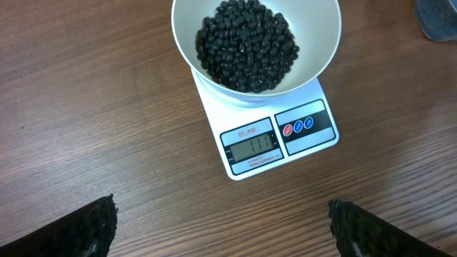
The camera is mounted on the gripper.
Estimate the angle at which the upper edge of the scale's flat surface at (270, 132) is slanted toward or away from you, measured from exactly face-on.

3° away

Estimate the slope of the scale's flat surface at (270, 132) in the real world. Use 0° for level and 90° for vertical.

7°

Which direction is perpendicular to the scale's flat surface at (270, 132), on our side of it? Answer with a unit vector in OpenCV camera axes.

(0.05, -0.07, -1.00)

